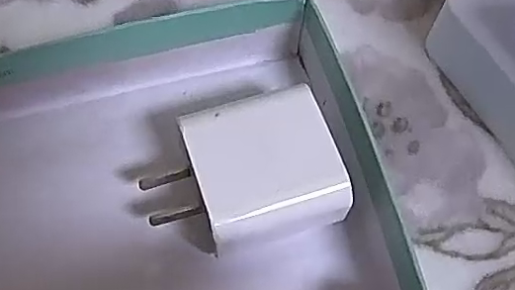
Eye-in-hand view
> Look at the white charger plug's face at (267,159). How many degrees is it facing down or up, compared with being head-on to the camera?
Up by 23°.
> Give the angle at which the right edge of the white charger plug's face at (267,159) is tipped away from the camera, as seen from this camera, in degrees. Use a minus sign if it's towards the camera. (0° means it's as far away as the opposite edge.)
6
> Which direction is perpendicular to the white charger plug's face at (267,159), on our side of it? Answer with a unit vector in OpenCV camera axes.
(0.07, -0.41, -0.91)
